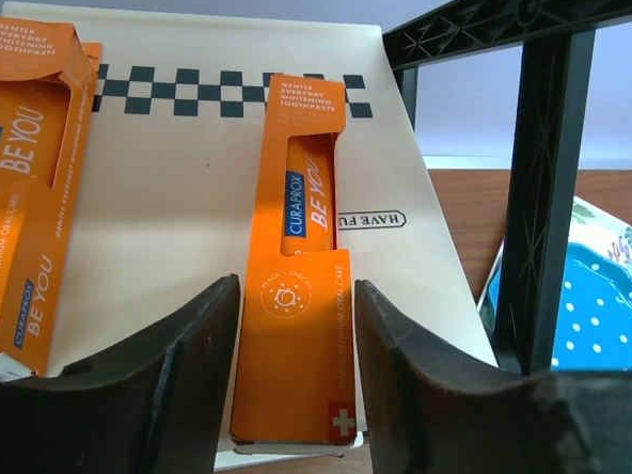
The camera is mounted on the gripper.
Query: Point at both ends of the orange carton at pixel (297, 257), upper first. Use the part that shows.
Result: (302, 75) and (293, 453)
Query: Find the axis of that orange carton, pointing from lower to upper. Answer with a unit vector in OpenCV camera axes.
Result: x=-0.01, y=-0.81, z=0.59
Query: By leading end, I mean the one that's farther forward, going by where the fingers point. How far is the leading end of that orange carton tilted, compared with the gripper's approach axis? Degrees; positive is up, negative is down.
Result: 4
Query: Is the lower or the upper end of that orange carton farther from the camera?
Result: Upper
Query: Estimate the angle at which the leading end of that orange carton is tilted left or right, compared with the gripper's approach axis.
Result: 0 deg
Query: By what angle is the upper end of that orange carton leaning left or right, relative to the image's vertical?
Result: 1 deg right
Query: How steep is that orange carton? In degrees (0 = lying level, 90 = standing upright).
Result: 5 deg
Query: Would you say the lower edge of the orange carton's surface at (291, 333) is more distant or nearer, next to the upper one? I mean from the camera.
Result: Nearer
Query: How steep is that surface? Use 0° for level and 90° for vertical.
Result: 6 deg
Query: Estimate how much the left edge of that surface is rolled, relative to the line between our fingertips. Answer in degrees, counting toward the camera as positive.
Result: 2
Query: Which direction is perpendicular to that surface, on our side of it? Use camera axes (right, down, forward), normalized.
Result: x=0.04, y=-0.54, z=-0.84
